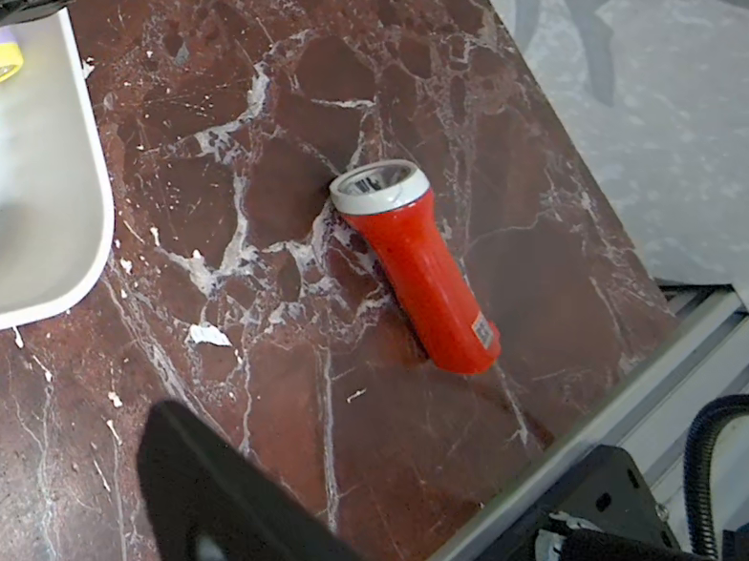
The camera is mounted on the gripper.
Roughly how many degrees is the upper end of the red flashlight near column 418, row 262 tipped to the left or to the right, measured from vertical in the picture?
to the left by 28°
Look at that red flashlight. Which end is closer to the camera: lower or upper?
the upper end
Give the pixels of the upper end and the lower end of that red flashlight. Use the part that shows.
column 366, row 165 and column 477, row 373
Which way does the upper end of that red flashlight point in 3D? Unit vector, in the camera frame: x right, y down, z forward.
[-0.31, -0.81, -0.50]
